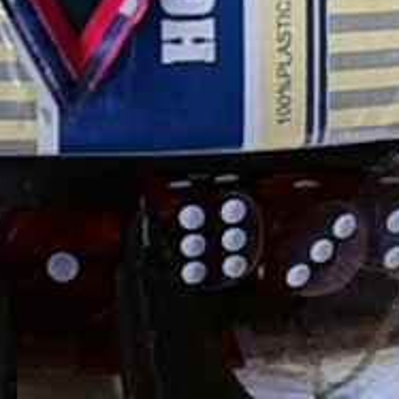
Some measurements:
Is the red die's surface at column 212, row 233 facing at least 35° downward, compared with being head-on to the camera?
No
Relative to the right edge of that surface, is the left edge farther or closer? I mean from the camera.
Closer
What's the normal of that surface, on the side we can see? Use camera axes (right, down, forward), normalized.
(0.20, 0.19, -0.96)
